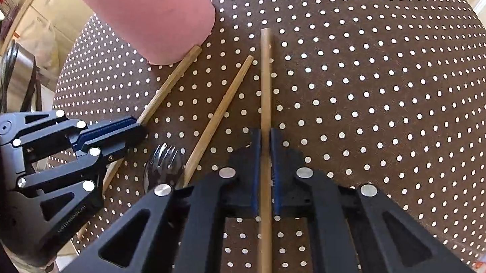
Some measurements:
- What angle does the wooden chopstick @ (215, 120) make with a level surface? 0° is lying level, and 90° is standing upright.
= 0°
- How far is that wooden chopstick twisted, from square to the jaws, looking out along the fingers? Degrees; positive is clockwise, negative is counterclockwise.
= 31
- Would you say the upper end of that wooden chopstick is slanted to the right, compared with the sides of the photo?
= yes
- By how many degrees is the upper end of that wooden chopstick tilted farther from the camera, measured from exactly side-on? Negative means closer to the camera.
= 0
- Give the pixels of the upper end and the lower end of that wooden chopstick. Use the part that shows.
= (251, 56) and (181, 184)
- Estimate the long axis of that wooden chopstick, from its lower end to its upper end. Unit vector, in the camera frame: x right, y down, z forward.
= (0.47, -0.88, 0.00)
